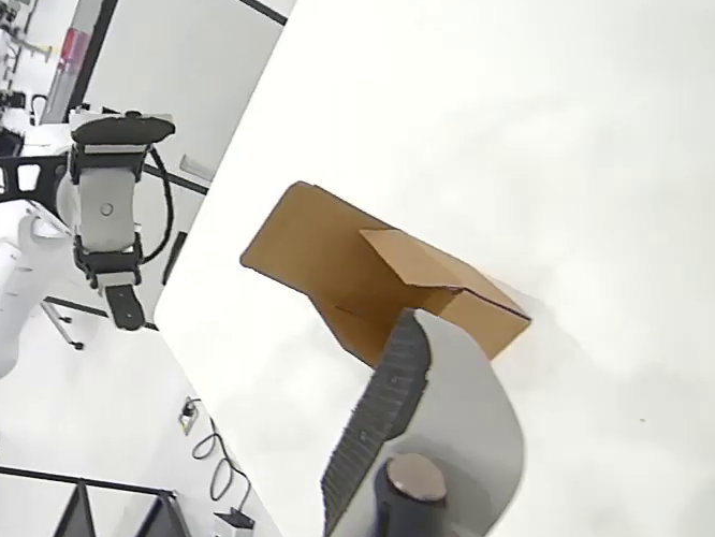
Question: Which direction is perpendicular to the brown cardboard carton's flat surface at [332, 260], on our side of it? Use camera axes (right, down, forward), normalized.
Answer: x=0.32, y=0.46, z=-0.82

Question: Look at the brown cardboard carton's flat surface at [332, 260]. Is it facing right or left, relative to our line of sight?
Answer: right

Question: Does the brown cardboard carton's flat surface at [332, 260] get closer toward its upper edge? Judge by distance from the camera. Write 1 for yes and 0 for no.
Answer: 1

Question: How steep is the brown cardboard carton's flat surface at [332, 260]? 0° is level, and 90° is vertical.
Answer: 78°

